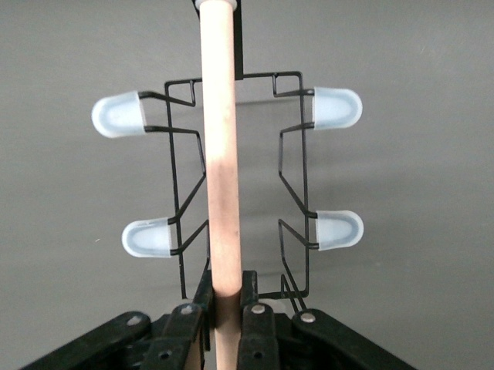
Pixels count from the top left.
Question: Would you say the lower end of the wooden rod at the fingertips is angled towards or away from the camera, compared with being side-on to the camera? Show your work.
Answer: Ends: lower (230, 369); upper (215, 0)
Axis, upper to lower (right, down, forward): (0.03, 0.99, 0.14)
Result: Away.

